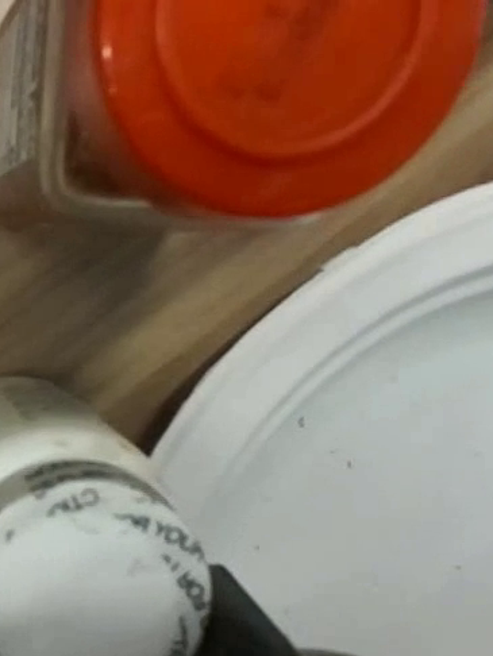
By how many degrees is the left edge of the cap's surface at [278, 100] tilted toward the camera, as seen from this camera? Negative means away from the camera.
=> 20
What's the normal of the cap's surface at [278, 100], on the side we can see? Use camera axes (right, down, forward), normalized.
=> (0.32, 0.08, -0.94)
